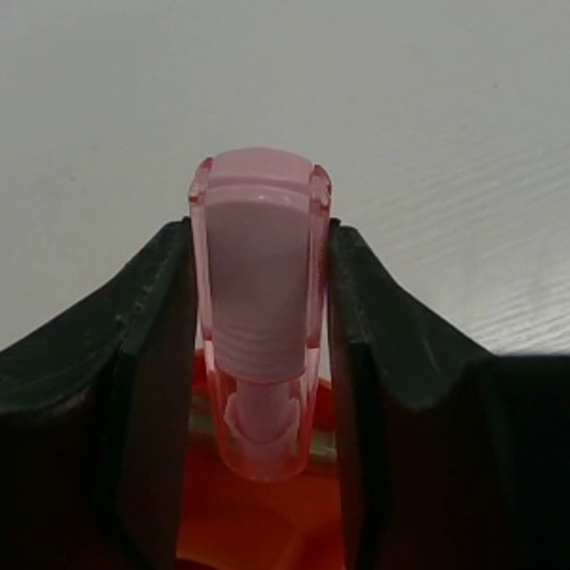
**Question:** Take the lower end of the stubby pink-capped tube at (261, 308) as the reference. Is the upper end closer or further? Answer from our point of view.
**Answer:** closer

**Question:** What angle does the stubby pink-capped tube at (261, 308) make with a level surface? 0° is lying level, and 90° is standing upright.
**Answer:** 55 degrees

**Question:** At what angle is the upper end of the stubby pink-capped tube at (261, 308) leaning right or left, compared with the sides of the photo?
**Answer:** left by 3 degrees

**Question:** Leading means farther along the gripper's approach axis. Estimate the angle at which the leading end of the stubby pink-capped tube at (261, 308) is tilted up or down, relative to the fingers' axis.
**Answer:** up by 75 degrees

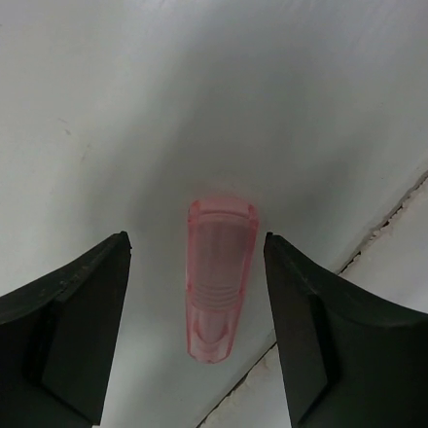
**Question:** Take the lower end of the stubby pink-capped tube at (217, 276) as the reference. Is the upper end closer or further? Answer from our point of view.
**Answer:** closer

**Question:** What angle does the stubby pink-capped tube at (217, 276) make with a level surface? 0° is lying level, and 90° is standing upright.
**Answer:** 1 degree

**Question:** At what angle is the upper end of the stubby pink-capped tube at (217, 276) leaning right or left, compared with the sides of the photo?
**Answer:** right by 7 degrees

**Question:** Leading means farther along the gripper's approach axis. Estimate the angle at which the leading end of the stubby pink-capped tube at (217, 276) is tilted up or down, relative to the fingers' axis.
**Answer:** up by 67 degrees

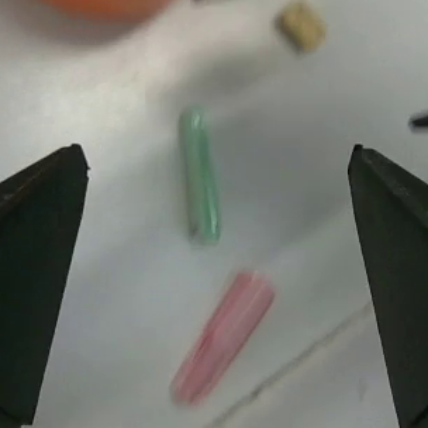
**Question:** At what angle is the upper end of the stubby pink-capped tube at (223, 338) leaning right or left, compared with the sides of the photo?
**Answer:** right by 34 degrees

